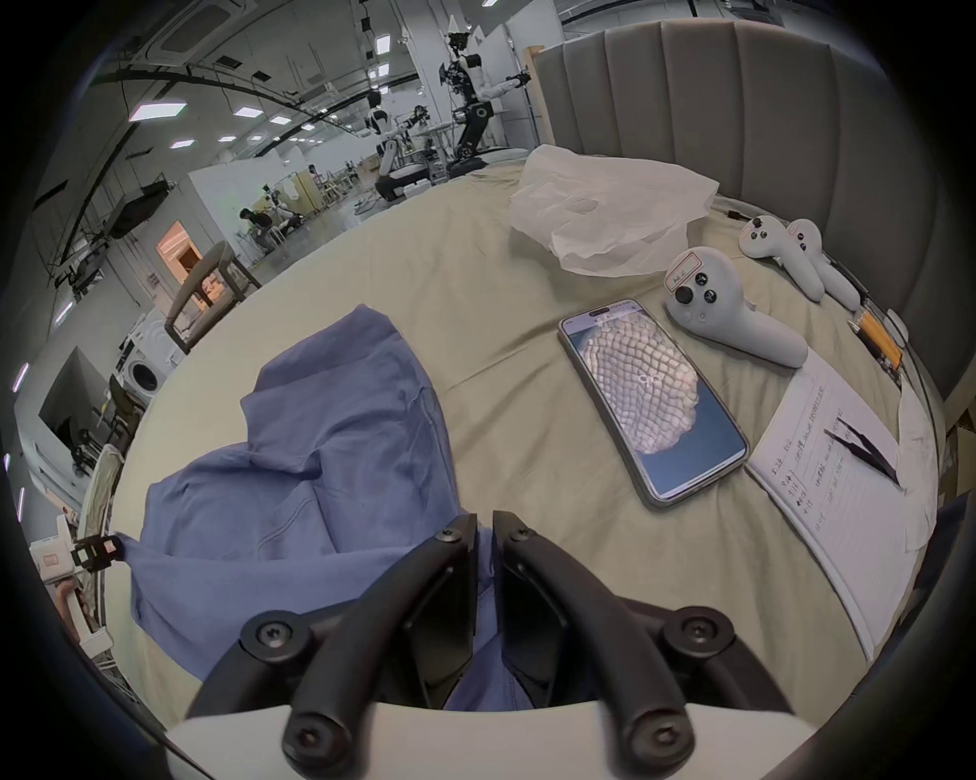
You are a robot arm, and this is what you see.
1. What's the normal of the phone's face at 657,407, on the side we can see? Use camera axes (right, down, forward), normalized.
x=-0.27, y=-0.58, z=-0.77
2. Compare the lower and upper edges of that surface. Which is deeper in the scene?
Upper
